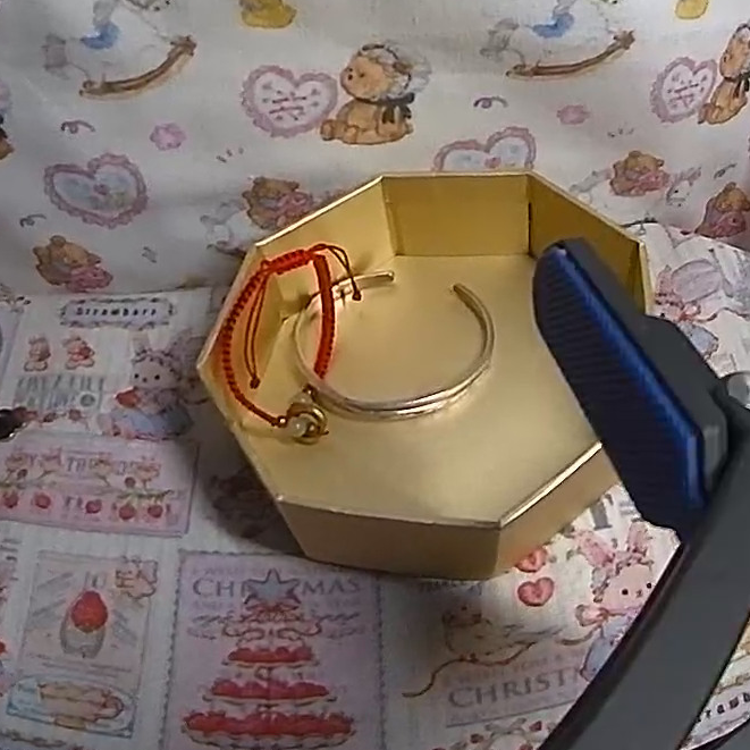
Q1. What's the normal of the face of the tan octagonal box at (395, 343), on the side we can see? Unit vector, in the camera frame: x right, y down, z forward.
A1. x=-0.09, y=-0.54, z=-0.83

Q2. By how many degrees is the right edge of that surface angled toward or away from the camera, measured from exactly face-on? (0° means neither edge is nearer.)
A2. toward by 5 degrees

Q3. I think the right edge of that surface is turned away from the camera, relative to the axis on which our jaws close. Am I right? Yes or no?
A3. no

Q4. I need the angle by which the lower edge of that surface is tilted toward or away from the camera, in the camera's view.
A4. toward by 36 degrees

